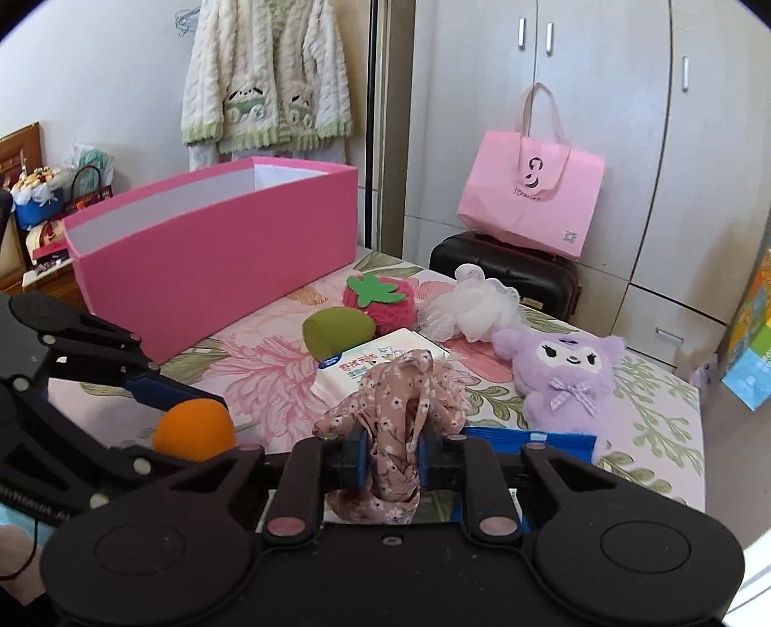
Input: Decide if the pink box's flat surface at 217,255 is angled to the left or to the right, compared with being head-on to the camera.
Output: To the right.
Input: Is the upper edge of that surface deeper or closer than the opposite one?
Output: Closer.
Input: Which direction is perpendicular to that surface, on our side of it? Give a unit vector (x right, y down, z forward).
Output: x=0.79, y=0.37, z=-0.48
